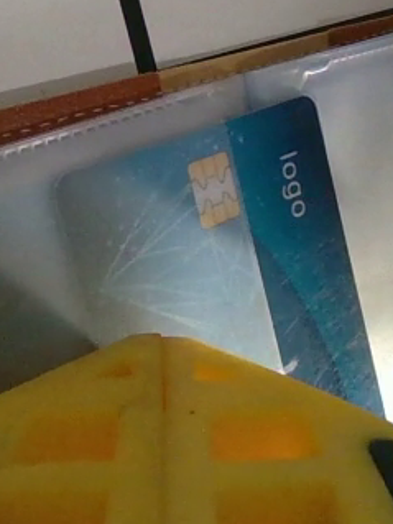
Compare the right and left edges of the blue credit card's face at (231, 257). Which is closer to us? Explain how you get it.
Normal (right, down, forward): (0.60, 0.09, -0.79)
Result: Left
